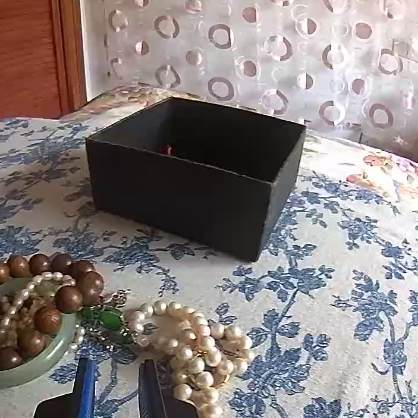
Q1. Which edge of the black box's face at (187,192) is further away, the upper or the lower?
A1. lower

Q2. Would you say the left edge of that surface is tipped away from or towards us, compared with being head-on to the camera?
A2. away

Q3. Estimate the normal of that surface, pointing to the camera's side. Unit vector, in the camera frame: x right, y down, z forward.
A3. (-0.39, 0.46, -0.80)

